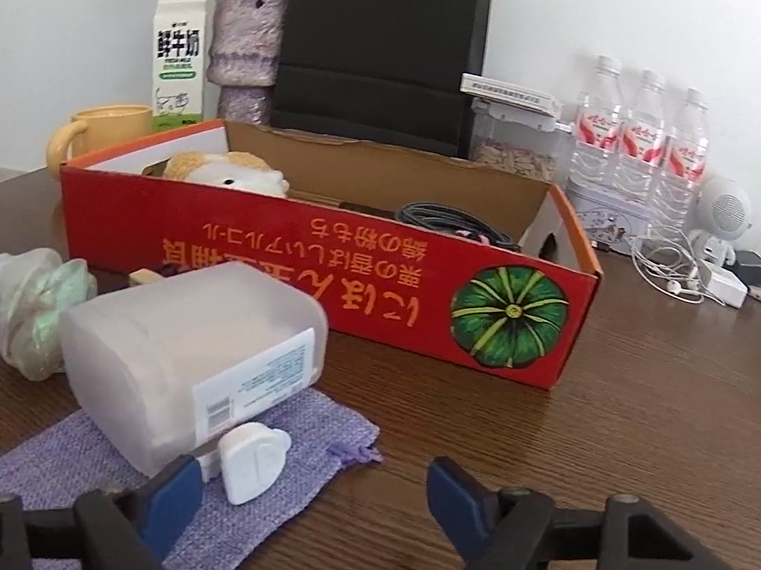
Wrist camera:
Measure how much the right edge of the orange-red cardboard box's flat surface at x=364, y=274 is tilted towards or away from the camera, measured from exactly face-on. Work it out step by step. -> Normal (right, down, forward): (-0.23, 0.43, -0.87)
Result: 16 degrees towards
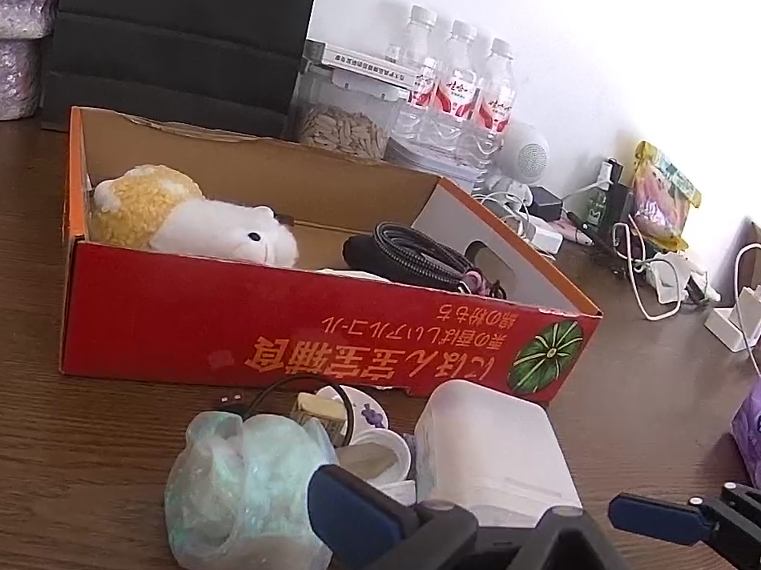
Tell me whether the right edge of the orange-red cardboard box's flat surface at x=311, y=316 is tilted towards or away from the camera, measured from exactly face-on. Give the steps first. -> Normal (right, down, forward): (0.39, 0.56, -0.73)
Result: away
